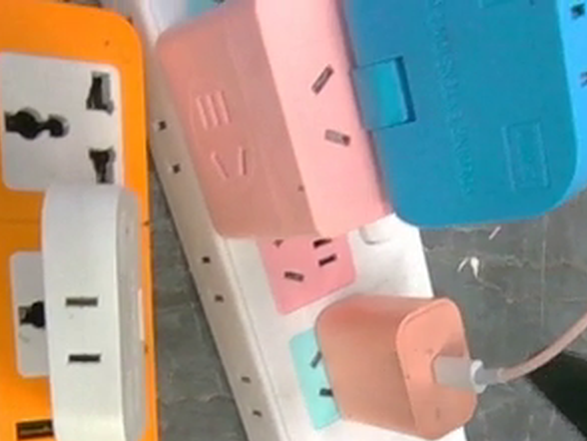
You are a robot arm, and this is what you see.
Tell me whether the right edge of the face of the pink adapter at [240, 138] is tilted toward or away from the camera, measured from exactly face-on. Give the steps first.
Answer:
Normal (right, down, forward): x=-0.80, y=0.31, z=-0.52
Result: Toward the camera
